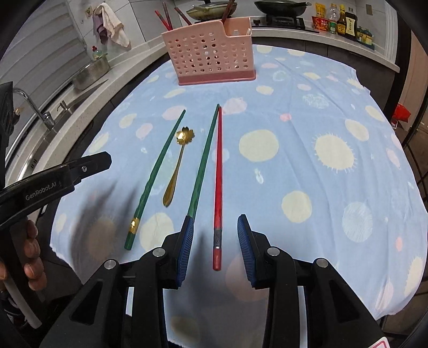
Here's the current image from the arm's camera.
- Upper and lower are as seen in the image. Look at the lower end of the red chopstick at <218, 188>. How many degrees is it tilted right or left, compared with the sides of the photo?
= Left by 1 degree.
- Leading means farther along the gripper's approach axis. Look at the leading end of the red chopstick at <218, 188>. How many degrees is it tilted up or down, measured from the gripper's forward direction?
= Up by 43 degrees.
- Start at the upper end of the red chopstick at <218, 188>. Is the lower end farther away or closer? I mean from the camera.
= Closer.
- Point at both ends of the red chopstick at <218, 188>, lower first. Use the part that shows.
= <216, 270> and <220, 106>
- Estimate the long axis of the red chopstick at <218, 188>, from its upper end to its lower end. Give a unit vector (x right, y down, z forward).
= (-0.03, 0.82, -0.57)
